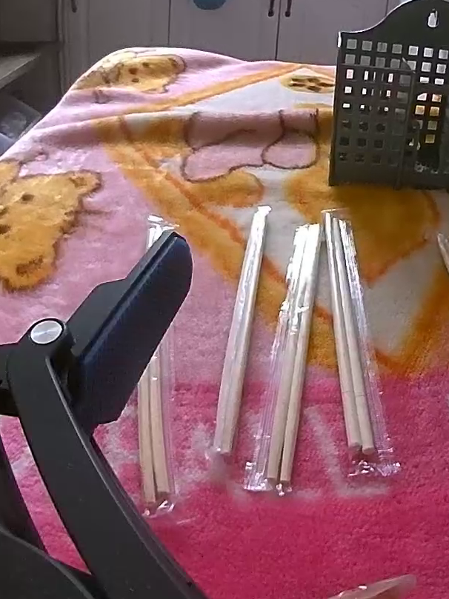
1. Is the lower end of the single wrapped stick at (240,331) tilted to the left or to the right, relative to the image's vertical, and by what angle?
To the left by 9°
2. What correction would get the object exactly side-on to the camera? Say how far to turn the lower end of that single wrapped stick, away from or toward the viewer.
Turn it away from the viewer by 48°
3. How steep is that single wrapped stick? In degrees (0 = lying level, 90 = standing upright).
1°
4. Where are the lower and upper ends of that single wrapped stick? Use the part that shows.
(223,455) and (263,205)
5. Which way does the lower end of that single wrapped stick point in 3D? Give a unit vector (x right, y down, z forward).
(-0.17, 0.67, -0.73)
